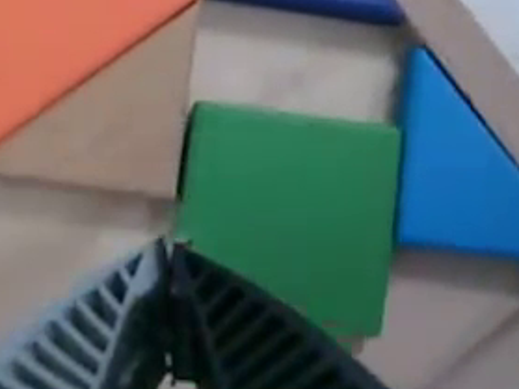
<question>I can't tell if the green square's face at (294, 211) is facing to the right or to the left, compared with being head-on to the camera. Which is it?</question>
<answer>Right</answer>
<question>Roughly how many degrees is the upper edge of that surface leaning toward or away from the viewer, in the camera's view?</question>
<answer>Toward by 2 degrees</answer>
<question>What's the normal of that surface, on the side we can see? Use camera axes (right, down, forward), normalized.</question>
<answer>[0.13, 0.02, -0.99]</answer>
